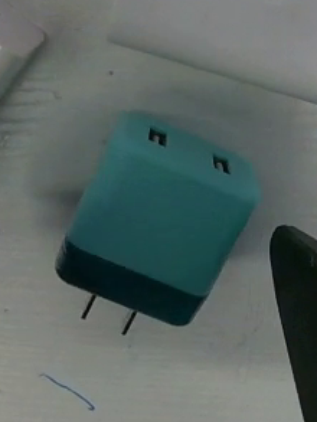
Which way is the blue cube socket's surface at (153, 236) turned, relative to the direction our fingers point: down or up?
up
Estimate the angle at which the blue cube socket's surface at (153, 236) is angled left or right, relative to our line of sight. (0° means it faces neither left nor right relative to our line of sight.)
4 degrees left
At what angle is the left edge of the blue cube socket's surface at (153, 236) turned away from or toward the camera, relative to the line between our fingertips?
5 degrees away
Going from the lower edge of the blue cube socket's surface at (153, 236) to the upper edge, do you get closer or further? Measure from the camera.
closer
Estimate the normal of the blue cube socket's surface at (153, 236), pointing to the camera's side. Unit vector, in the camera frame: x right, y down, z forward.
[-0.05, 0.43, -0.90]
